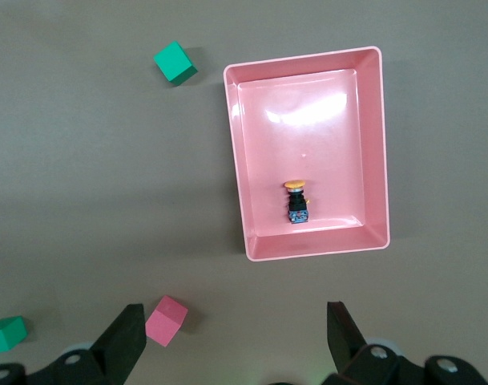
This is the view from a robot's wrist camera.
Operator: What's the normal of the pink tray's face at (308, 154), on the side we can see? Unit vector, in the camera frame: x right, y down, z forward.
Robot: x=-0.09, y=0.21, z=-0.97
